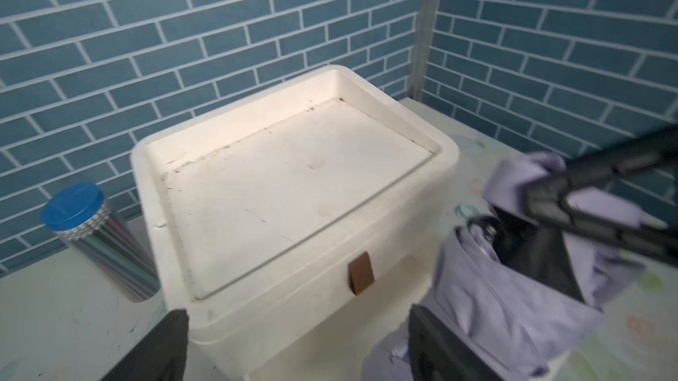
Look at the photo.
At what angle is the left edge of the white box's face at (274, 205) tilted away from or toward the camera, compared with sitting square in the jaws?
away from the camera by 7°
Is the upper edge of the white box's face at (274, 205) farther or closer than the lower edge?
farther
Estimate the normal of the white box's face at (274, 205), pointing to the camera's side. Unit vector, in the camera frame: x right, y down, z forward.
[-0.01, -0.70, -0.72]
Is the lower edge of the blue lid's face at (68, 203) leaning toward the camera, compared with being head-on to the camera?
yep
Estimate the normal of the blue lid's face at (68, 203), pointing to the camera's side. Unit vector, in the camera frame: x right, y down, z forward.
[0.04, -0.63, -0.78]
